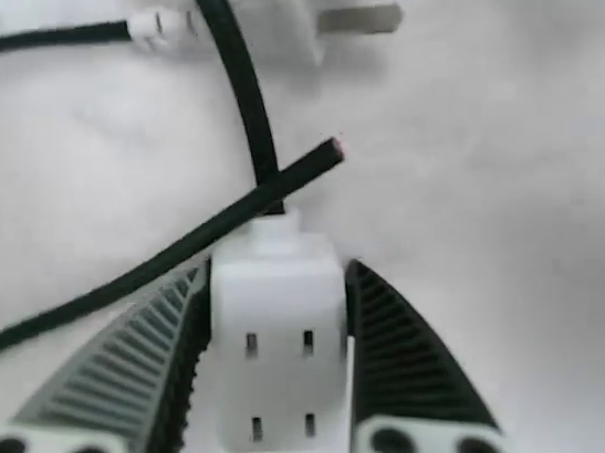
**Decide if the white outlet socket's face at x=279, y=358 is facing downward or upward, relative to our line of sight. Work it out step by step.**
Normal (right, down, forward): (0.03, 0.28, -0.96)
Result: down

